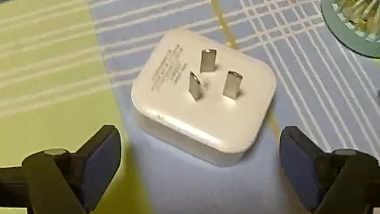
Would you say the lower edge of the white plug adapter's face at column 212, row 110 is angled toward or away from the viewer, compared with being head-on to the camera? Toward.
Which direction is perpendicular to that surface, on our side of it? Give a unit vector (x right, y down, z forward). (0.02, -0.33, -0.94)
